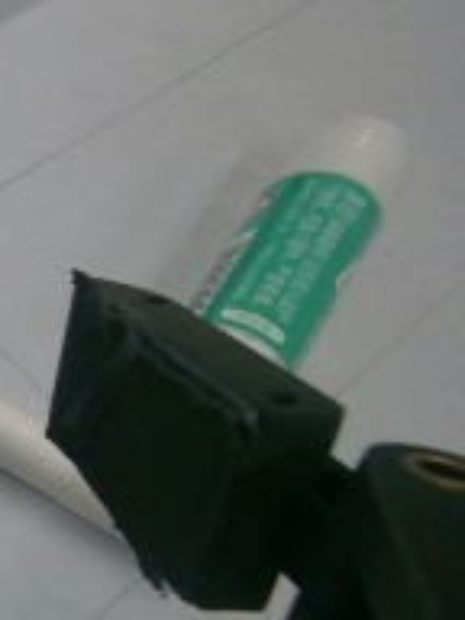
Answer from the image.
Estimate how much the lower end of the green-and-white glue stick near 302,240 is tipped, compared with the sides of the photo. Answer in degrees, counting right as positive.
-34
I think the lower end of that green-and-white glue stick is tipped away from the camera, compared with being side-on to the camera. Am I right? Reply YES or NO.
NO
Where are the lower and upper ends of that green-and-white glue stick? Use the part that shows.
233,343 and 383,122
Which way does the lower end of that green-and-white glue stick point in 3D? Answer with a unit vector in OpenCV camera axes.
[-0.35, 0.61, -0.71]
